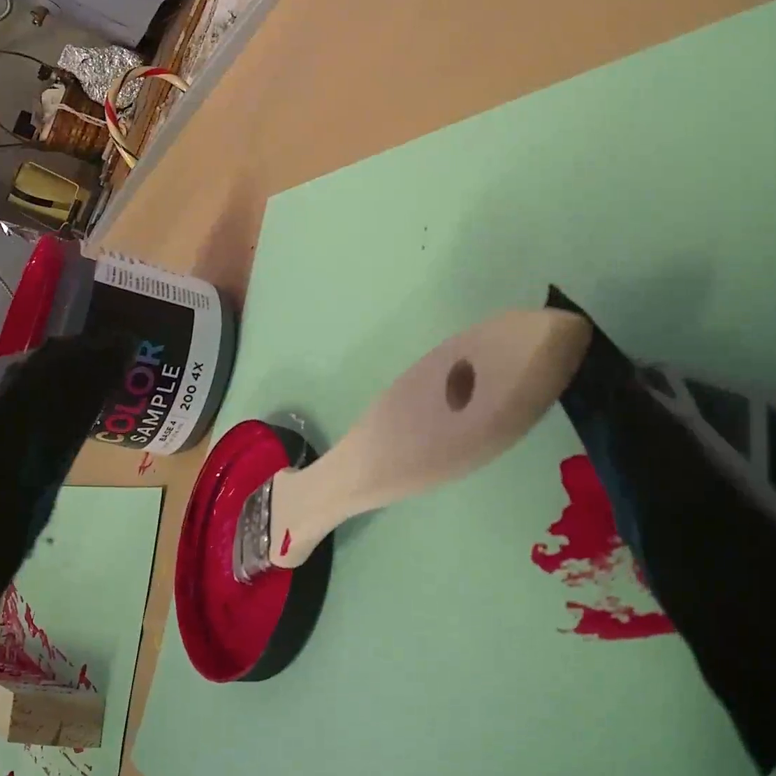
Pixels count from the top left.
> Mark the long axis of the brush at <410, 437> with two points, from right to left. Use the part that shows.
<584, 315> and <225, 558>
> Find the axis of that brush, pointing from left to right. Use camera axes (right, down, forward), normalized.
x=0.47, y=-0.38, z=-0.80
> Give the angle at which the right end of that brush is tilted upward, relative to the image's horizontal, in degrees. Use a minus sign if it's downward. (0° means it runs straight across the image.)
34
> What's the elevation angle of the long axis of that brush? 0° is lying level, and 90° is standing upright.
11 degrees
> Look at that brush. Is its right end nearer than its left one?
yes
